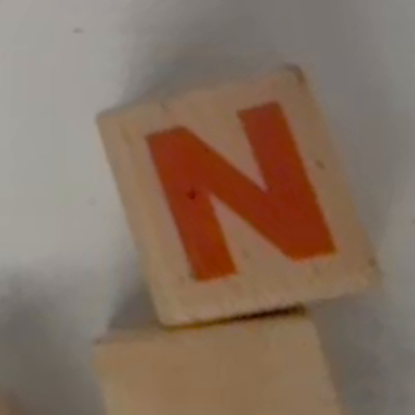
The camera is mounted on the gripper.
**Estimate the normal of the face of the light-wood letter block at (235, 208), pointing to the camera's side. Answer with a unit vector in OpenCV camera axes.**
[-0.01, -0.04, -1.00]

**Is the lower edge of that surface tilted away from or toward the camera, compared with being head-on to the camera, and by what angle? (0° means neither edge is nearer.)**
toward by 2°

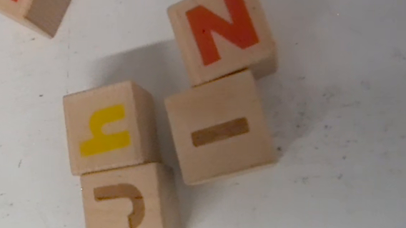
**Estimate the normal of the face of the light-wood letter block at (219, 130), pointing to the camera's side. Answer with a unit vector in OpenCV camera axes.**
[-0.14, -0.14, -0.98]

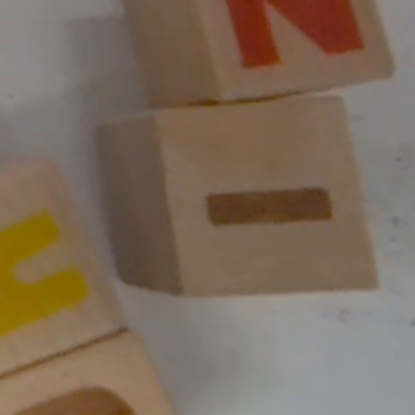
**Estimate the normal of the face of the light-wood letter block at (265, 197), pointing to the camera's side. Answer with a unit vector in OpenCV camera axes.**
[0.37, -0.02, -0.93]

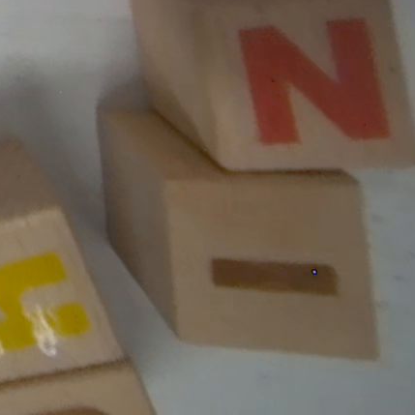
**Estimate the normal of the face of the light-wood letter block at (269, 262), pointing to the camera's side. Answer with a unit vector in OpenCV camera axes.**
[0.40, 0.41, -0.82]

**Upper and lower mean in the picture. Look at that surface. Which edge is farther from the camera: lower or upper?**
lower

